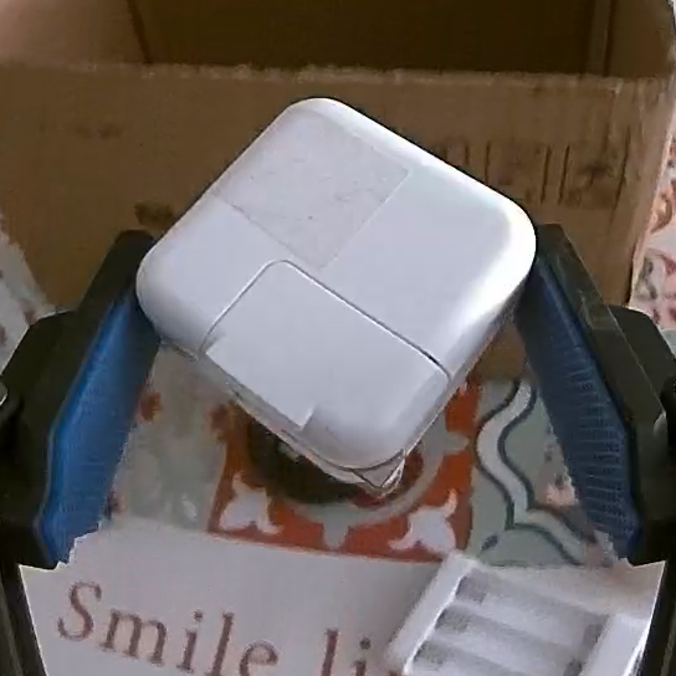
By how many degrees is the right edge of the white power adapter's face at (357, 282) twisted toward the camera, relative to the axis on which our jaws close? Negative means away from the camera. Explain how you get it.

Normal (right, down, forward): (-0.03, -0.28, -0.96)
Line between the fingertips: (1.00, 0.00, 0.00)
Result: 2

